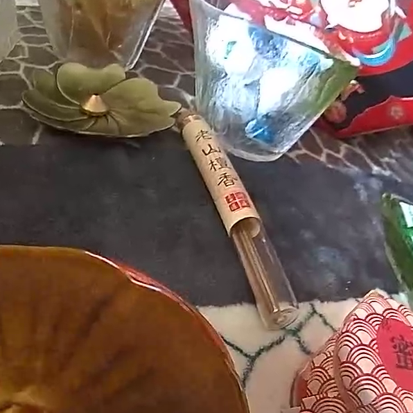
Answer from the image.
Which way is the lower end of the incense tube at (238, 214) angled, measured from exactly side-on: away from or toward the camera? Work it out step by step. Ends: lower (287, 324); upper (180, 110)
Axis, upper to lower (right, down, forward): [0.34, 0.73, -0.59]
Result: Toward the camera
